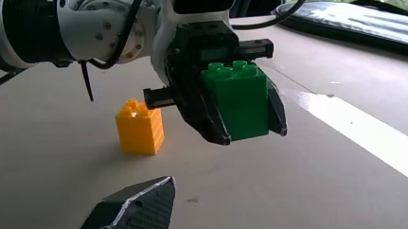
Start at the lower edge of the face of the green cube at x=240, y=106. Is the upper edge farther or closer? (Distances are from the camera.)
Closer

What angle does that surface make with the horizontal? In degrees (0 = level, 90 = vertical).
83°

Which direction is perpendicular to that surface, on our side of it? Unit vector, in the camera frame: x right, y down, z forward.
(0.01, 0.32, -0.95)

